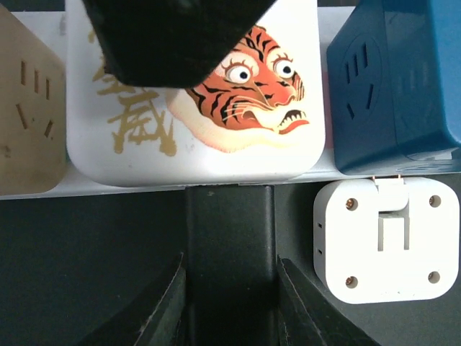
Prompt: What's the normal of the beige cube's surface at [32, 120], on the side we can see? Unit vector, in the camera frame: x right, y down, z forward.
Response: [0.99, -0.09, 0.08]

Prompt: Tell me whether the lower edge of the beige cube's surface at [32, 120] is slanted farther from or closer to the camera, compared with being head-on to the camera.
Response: closer to the camera

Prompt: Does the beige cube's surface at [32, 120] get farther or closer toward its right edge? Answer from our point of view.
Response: farther

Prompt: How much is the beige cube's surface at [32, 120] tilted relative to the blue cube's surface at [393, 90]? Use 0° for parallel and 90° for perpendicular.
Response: 1 deg

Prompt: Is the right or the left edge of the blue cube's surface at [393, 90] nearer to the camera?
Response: the right edge

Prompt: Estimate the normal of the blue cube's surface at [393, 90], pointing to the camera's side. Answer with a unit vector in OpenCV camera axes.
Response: [-0.99, 0.09, -0.09]

